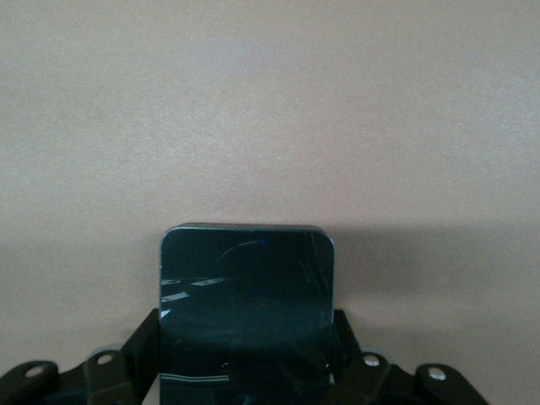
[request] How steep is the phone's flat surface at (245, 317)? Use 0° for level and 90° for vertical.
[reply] 2 degrees
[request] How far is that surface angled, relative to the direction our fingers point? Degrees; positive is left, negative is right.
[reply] 0
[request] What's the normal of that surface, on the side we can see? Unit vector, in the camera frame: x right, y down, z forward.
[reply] x=0.00, y=0.00, z=-1.00
